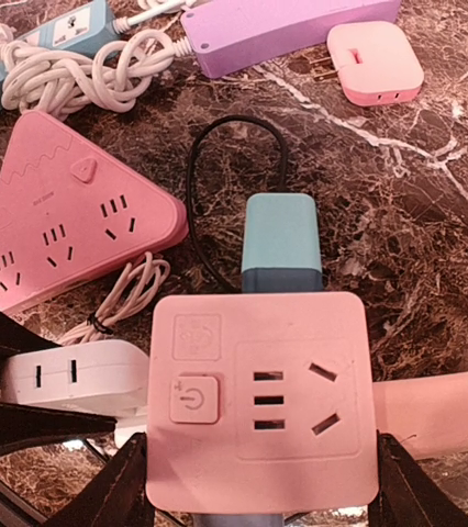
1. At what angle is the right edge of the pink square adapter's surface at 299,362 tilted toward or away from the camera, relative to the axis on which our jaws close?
away by 1°
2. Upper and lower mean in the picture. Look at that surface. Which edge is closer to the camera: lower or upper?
lower
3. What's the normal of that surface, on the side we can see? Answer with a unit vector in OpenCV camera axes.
x=-0.07, y=-0.43, z=-0.90
